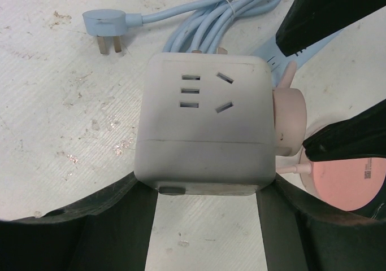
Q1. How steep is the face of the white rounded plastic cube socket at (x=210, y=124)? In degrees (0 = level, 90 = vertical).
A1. 22 deg

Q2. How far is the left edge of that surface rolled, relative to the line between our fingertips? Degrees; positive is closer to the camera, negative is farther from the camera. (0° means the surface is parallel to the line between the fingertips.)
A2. 3

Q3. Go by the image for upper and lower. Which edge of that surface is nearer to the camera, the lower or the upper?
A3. The lower edge

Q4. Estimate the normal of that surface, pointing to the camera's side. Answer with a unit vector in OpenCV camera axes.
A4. [-0.04, -0.31, -0.95]

